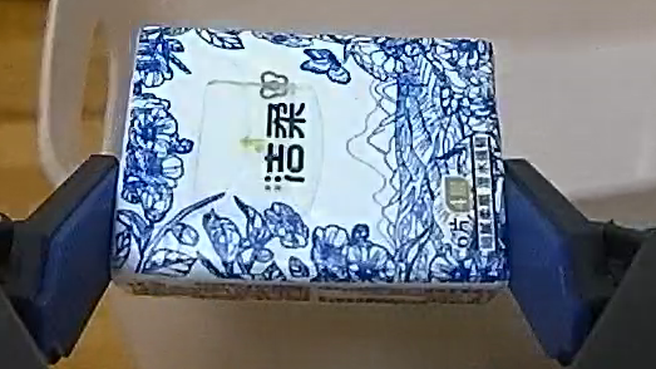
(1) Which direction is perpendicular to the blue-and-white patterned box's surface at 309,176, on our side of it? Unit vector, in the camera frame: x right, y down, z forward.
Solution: x=0.04, y=-0.38, z=-0.92
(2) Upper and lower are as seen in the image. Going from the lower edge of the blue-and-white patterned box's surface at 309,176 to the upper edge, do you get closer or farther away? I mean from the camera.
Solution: Farther away.
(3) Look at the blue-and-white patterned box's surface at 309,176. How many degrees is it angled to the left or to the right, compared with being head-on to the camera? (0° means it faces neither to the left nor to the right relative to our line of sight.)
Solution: 1° right.
